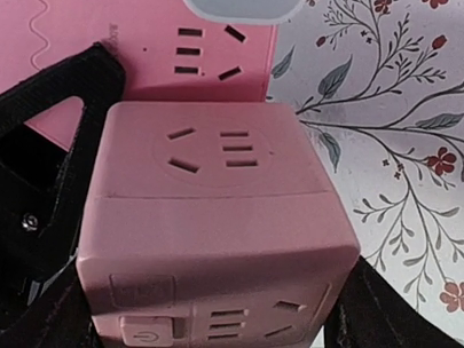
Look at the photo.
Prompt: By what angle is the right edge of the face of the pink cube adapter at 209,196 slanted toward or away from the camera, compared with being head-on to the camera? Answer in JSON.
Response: {"direction": "away", "degrees": 6}

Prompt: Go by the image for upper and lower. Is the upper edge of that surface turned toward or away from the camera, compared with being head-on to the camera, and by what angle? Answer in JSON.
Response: {"direction": "away", "degrees": 44}

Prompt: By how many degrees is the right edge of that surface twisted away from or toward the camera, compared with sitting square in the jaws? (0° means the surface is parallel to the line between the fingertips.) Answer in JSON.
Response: {"direction": "away", "degrees": 6}

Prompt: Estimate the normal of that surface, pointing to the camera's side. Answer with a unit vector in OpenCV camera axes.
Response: x=0.10, y=-0.73, z=-0.67

